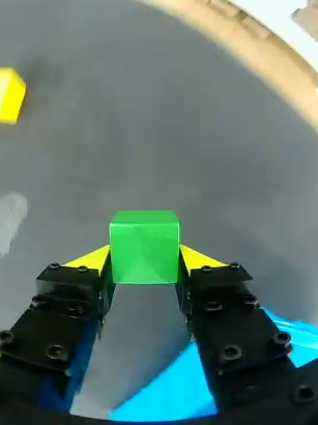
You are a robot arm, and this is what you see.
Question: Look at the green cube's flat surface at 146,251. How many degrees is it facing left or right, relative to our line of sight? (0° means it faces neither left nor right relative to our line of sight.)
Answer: 0 degrees.

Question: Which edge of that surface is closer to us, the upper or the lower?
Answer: The upper edge.

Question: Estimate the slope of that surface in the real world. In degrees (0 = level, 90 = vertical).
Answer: 3 degrees.

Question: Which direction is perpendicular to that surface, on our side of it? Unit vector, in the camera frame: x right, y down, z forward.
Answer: (0.06, 0.14, -0.99)

